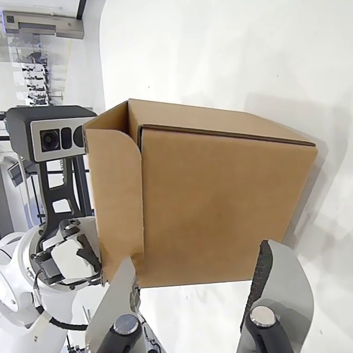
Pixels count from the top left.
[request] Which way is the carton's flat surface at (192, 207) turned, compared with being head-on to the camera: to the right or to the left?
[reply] Right
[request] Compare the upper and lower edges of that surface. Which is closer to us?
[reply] Upper
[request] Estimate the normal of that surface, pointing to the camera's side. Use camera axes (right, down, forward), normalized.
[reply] [0.18, 0.32, -0.93]
